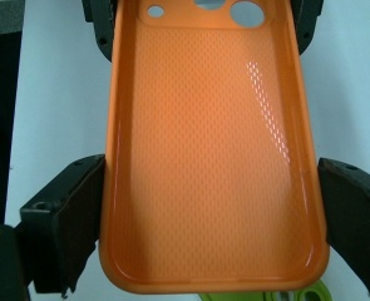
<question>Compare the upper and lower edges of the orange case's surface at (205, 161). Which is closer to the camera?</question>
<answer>lower</answer>
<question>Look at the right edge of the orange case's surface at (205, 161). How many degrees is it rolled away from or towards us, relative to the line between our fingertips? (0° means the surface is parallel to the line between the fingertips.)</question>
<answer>1 degree away</answer>
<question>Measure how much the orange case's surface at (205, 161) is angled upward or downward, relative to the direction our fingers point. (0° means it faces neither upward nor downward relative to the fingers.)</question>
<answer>36 degrees up</answer>
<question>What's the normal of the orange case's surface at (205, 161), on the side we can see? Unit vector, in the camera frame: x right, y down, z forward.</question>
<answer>[0.03, -0.31, -0.95]</answer>
